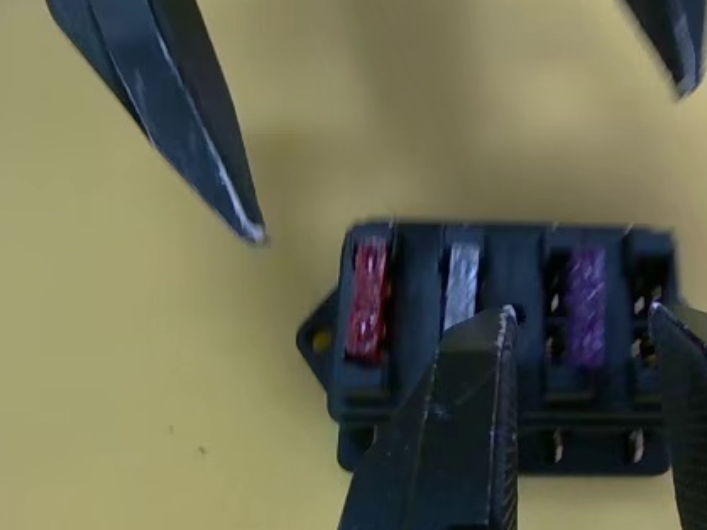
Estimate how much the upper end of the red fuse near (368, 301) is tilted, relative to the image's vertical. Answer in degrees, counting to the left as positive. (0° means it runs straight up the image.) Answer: -5
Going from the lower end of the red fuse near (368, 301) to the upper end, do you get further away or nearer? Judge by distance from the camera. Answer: Further away
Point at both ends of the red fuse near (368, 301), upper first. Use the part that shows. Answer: (374, 240) and (363, 362)
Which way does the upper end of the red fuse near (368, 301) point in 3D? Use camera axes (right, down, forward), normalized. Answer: x=0.10, y=-0.97, z=0.20
